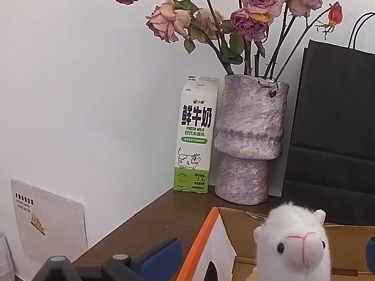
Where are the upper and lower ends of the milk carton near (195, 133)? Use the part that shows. (200, 76) and (191, 191)
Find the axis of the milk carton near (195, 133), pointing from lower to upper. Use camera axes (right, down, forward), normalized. [0.06, -0.99, -0.14]
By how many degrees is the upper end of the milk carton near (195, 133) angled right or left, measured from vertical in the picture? right by 4°
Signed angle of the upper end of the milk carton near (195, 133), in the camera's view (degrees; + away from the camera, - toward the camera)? -7
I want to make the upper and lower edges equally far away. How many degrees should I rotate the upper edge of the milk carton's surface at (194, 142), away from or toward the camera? turn it away from the camera by 8°
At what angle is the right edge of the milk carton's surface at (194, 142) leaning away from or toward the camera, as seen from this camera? toward by 7°
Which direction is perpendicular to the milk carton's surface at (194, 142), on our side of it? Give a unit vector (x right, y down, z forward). [-0.14, 0.13, -0.98]
